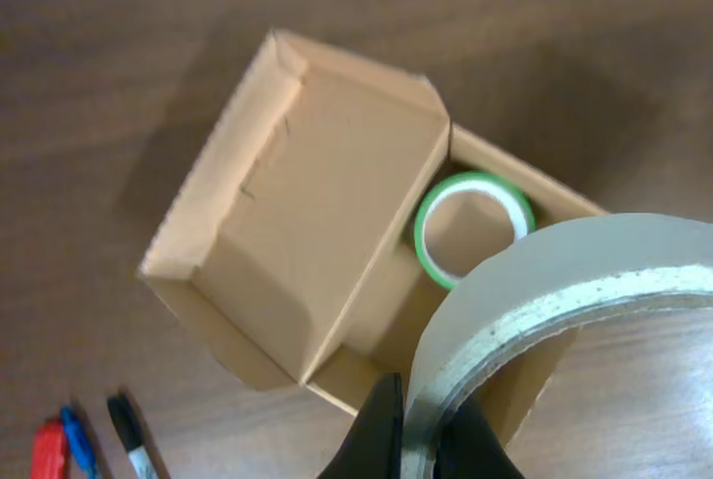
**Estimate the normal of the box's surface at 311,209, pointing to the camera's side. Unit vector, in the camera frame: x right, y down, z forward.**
[-0.50, -0.19, -0.84]

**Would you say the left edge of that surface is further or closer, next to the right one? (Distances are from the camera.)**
Further.

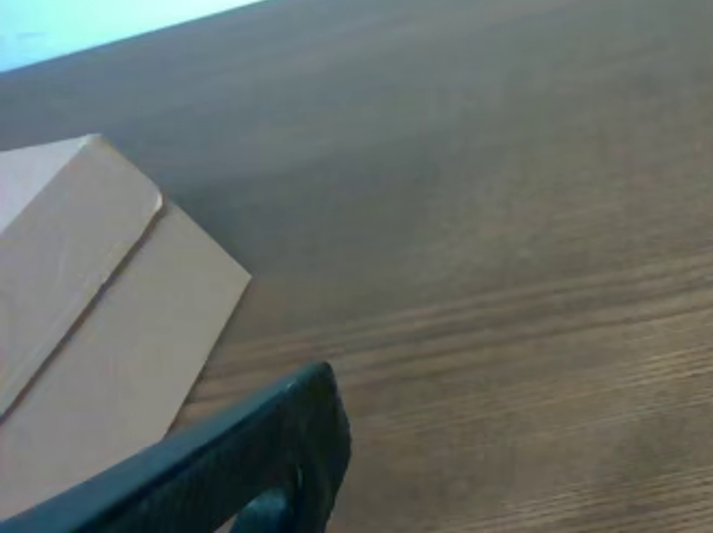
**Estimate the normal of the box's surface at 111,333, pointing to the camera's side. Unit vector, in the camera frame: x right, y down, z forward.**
[0.85, -0.06, -0.52]

